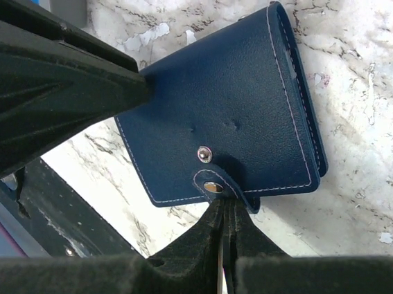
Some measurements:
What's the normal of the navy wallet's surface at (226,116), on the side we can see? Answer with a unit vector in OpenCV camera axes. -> [-0.56, 0.29, -0.77]
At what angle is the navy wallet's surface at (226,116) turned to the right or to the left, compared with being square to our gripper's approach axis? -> left by 30°
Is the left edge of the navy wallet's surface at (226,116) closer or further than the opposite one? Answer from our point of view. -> further
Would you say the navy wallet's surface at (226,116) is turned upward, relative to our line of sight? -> nope
